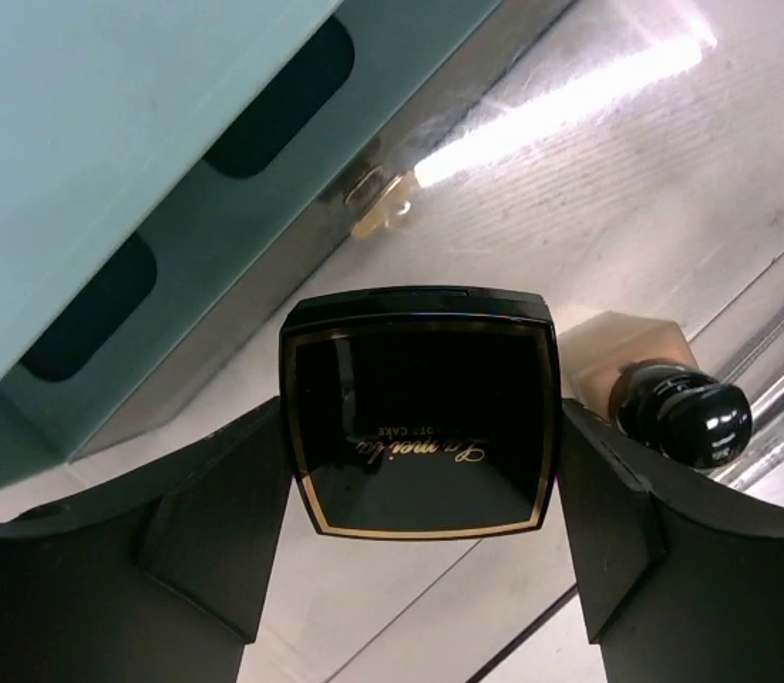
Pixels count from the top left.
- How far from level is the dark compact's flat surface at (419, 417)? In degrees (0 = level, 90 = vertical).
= 14 deg
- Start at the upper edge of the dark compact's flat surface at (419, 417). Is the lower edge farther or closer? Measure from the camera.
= Farther
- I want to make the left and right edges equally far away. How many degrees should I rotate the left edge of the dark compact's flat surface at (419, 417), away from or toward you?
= Turn it toward me by 3 deg
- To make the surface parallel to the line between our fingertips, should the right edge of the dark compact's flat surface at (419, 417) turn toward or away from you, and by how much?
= Turn it toward me by 1 deg
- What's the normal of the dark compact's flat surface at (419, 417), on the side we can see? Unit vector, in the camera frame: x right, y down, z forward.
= (-0.10, 0.30, -0.95)
